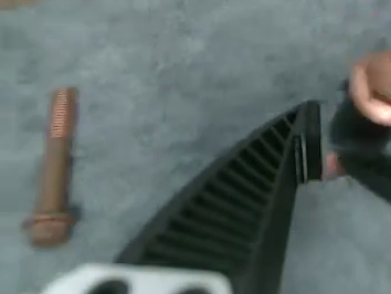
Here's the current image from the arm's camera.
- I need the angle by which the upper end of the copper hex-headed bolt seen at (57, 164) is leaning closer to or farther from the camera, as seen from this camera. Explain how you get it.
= Ends: upper (65, 87); lower (48, 246)
Axis, lower to upper (right, down, forward): [-0.08, -0.88, 0.47]
Result: farther from the camera by 28 degrees
